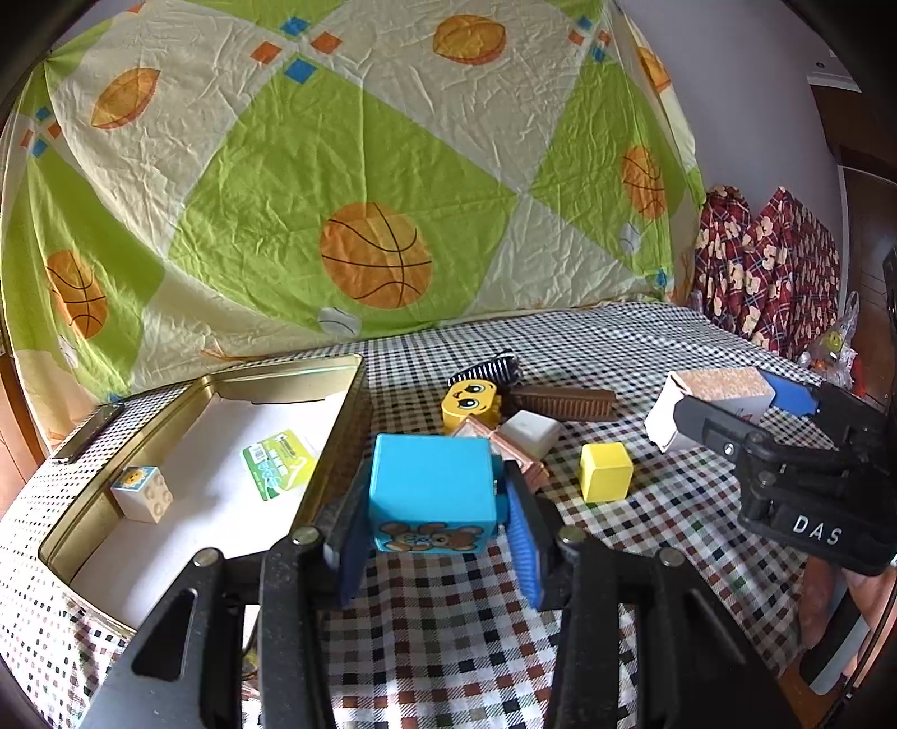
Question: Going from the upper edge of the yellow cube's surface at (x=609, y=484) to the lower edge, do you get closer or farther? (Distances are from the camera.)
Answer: farther

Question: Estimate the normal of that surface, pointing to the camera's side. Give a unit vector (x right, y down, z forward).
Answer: x=-0.15, y=0.37, z=-0.92

